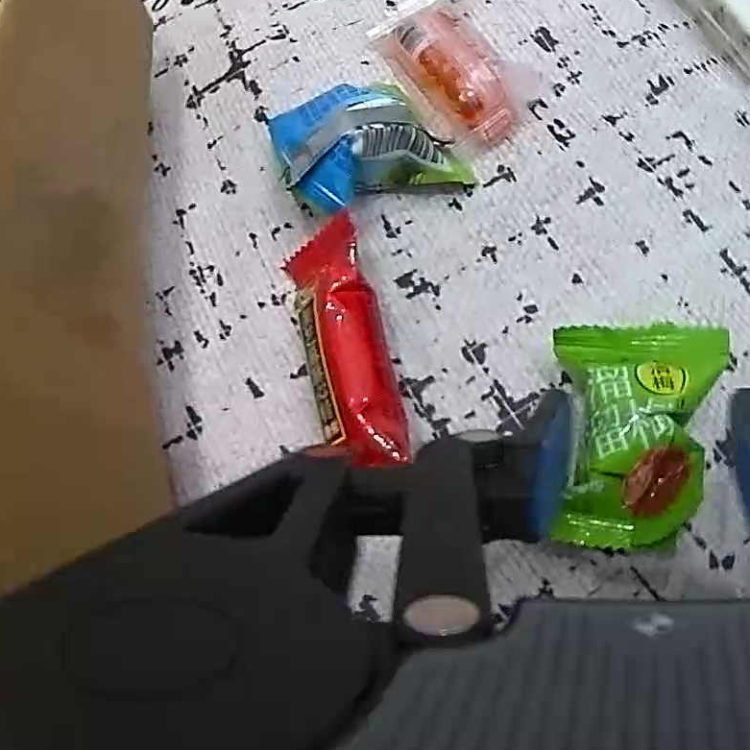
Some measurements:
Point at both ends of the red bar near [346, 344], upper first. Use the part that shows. [314, 218] and [385, 468]
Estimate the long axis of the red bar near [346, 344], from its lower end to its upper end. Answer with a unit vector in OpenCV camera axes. [-0.28, -0.91, 0.31]
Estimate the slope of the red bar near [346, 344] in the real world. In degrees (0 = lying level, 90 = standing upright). 1 degree
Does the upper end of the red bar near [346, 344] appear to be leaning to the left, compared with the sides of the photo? yes
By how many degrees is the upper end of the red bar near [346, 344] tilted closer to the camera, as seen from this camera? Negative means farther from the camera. -22
